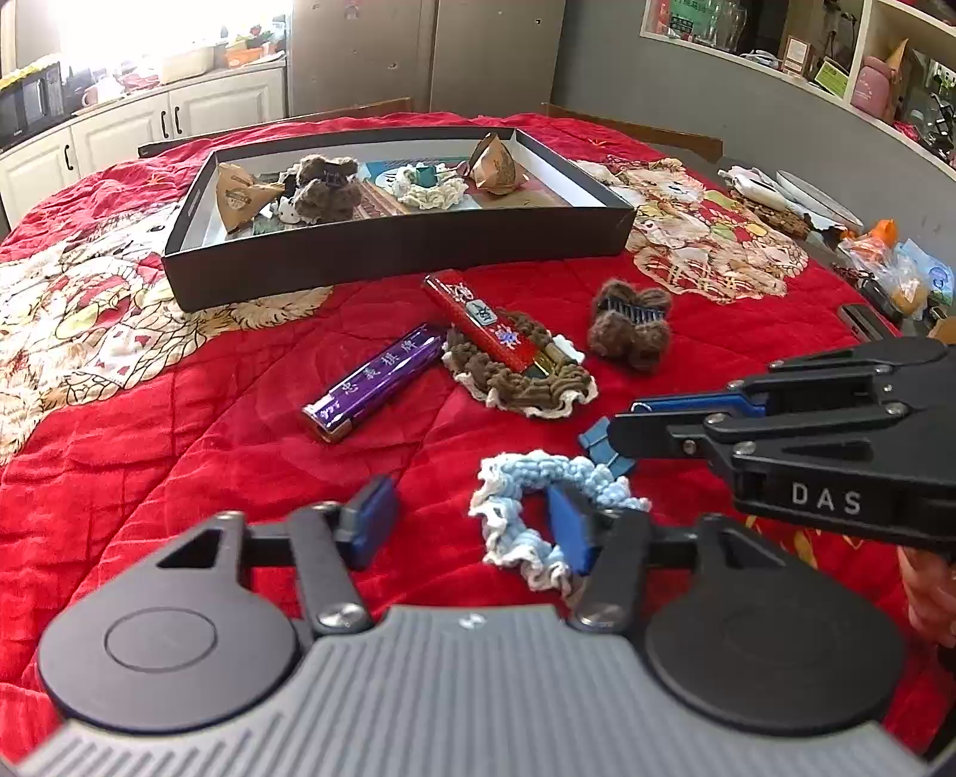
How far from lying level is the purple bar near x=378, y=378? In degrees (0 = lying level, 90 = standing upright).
0 degrees
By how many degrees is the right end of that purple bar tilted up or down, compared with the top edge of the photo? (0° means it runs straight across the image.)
39 degrees up
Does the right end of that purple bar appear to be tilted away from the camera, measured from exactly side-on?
yes
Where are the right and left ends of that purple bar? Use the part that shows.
x=442, y=327 and x=316, y=430
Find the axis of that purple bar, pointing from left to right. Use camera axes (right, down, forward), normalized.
x=0.56, y=-0.56, z=0.61
